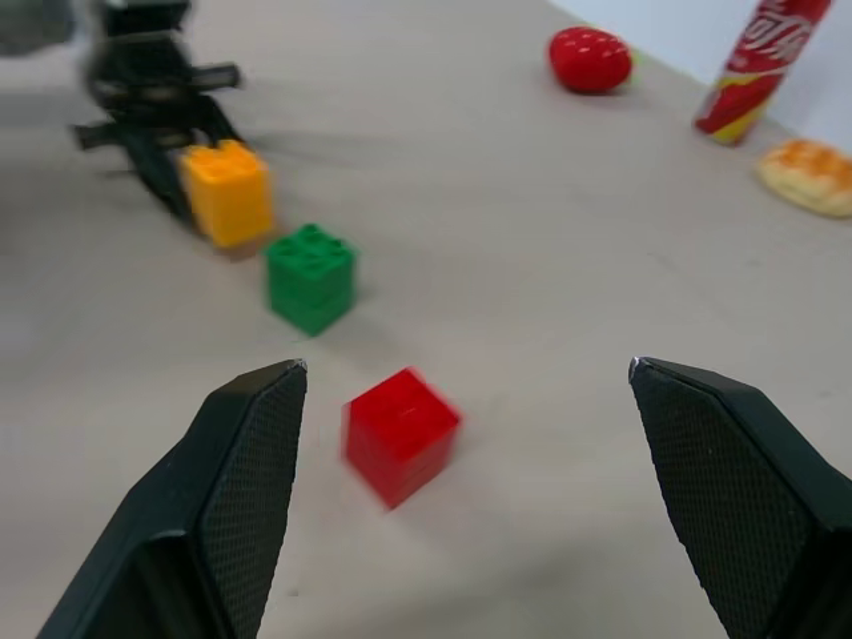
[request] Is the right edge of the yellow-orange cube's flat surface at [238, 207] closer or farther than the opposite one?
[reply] farther
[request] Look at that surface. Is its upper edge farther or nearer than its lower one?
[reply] nearer
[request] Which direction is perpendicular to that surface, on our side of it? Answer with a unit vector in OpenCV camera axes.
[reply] [0.65, 0.61, -0.45]
